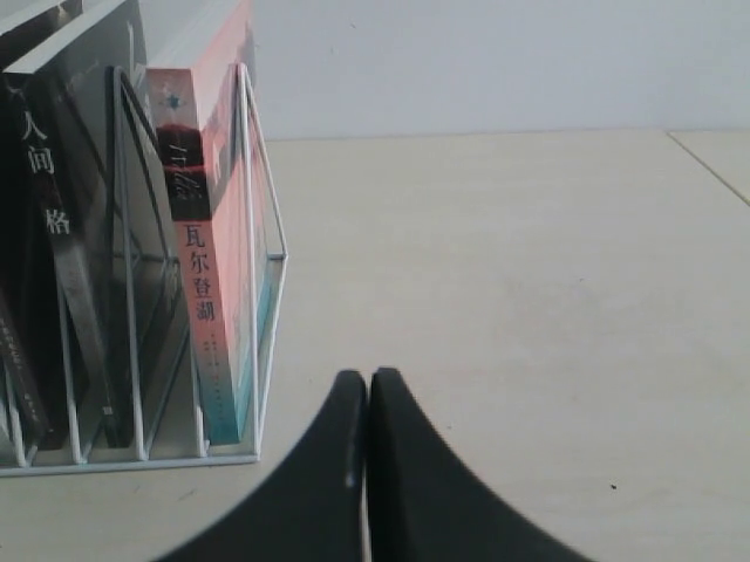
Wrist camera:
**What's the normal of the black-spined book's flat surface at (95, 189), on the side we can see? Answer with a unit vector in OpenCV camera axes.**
(0.99, 0.02, 0.10)

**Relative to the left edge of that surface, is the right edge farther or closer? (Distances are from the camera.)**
farther

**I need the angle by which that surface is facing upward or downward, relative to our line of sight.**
down by 2 degrees

